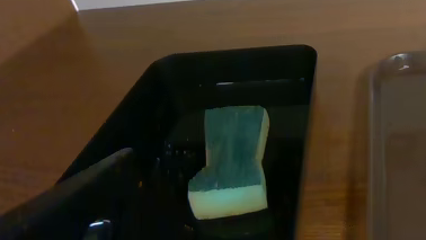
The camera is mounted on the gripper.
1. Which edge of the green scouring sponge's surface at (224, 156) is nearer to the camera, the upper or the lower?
Lower.
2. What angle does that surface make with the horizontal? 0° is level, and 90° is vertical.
3°.
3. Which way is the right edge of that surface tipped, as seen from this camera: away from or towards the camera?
Towards.
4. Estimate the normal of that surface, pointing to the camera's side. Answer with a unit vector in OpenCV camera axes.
(-0.25, -0.74, -0.62)
